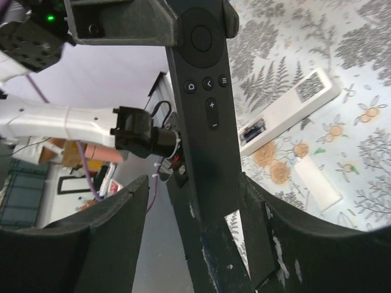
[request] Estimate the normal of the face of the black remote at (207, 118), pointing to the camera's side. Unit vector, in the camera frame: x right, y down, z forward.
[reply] x=0.47, y=0.17, z=-0.87
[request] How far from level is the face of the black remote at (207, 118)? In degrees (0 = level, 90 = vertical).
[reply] 88°.
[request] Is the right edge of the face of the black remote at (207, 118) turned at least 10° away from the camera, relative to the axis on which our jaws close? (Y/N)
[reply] Y
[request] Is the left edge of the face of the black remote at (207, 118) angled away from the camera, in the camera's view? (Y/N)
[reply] N
